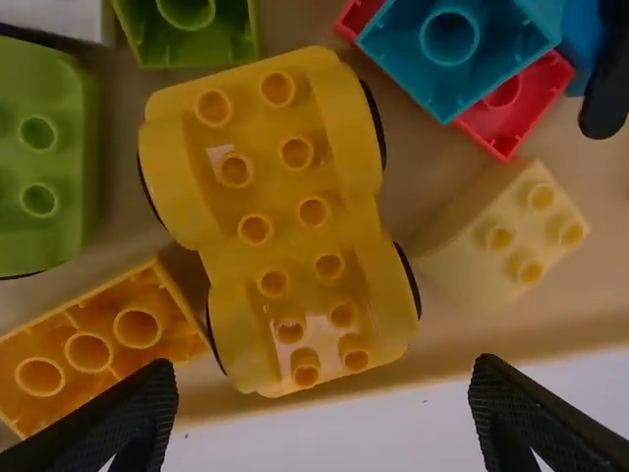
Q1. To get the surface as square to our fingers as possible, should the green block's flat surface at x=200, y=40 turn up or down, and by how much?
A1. Turn it 2° down.

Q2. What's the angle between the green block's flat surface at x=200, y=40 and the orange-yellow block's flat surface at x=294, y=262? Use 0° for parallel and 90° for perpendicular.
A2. 12°.

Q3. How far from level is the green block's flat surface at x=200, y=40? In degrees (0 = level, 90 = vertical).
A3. 8°.

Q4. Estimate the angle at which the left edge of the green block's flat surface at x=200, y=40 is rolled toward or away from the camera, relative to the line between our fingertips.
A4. 3° toward the camera.

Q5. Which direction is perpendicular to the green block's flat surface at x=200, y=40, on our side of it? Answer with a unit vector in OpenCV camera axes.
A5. [0.03, 0.40, -0.92]

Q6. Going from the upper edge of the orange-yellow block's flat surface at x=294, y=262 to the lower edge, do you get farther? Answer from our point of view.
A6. Yep.

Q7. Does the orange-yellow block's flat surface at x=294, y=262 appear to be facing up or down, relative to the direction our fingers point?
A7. Up.

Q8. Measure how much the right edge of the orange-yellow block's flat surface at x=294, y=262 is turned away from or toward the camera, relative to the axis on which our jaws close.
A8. 6° away from the camera.

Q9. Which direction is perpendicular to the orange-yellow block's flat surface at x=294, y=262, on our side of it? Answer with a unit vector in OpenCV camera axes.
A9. [0.09, 0.21, -0.97]

